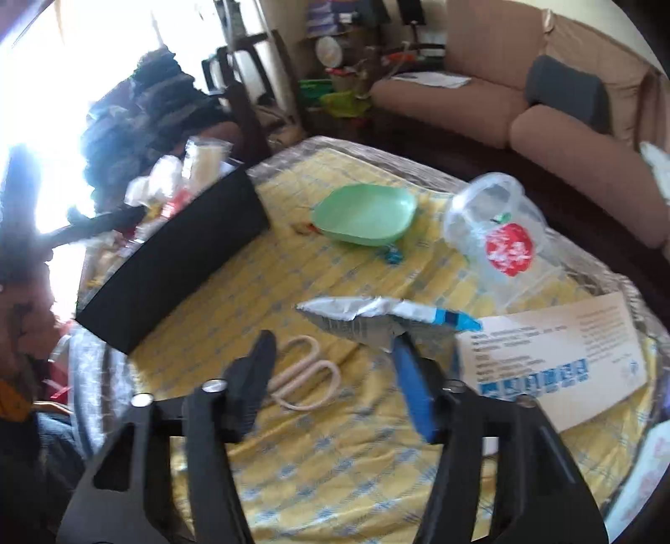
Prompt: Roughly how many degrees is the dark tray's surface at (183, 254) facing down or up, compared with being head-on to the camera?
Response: down by 28°

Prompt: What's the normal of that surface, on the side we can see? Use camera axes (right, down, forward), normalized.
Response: (0.69, 0.50, -0.53)

